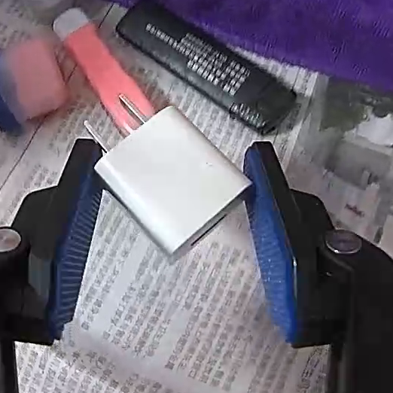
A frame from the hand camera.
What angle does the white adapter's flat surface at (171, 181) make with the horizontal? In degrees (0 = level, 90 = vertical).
5°
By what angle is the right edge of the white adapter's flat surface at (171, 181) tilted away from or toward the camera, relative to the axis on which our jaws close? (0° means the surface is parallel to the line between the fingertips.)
3° toward the camera
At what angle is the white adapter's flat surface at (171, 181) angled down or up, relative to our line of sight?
14° up
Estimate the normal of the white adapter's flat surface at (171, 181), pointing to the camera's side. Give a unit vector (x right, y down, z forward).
x=0.00, y=-0.22, z=-0.98
